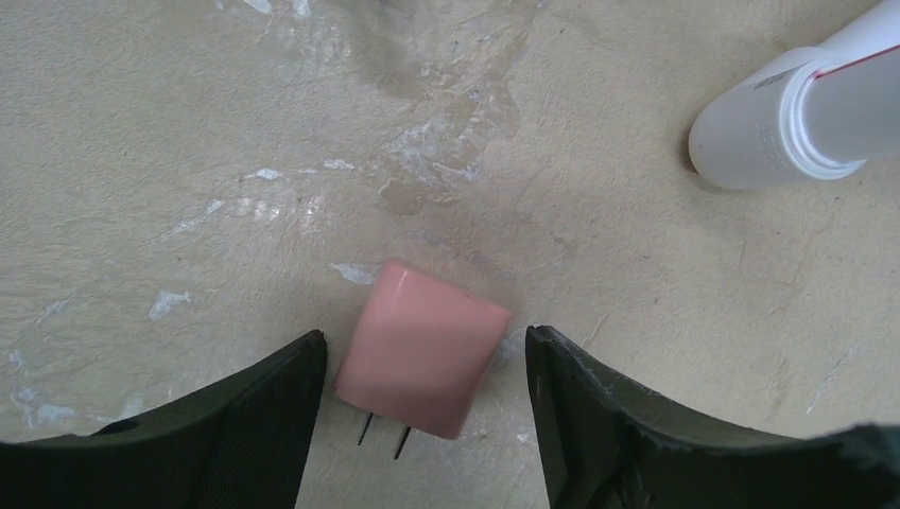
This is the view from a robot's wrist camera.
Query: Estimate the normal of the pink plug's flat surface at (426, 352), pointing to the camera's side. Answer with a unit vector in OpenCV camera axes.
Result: (0.11, 0.06, -0.99)
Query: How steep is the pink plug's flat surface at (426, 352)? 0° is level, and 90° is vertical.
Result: 2 deg
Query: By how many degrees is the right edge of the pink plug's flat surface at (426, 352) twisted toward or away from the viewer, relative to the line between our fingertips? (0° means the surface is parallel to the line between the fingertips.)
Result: 7 deg away
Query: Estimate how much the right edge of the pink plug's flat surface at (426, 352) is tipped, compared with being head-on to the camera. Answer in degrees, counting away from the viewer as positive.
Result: 4
